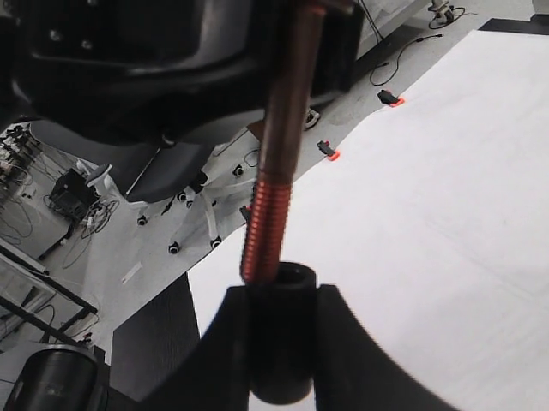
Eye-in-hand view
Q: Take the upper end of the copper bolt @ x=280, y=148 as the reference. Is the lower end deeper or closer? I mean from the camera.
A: Deeper
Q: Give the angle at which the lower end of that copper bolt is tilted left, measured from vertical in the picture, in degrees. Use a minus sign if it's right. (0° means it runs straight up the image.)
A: 11
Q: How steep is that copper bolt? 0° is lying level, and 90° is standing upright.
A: 40 degrees
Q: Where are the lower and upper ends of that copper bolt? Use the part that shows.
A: x=254, y=284 and x=309, y=2
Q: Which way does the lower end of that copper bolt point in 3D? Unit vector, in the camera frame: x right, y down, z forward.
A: (-0.18, 0.93, 0.32)
